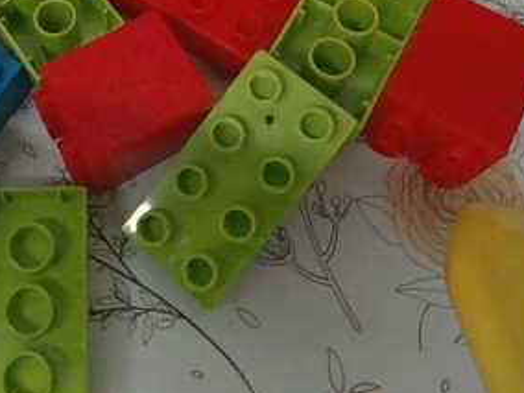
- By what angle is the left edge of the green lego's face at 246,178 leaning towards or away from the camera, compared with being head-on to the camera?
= Away by 6 degrees.
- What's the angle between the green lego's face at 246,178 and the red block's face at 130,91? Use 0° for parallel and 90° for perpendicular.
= 20 degrees.
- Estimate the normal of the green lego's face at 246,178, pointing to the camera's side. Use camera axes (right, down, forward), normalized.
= (-0.09, 0.03, -1.00)
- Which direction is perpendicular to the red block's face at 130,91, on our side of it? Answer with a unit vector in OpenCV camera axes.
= (0.13, -0.23, -0.97)
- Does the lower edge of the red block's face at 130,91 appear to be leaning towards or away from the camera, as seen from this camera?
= Towards.
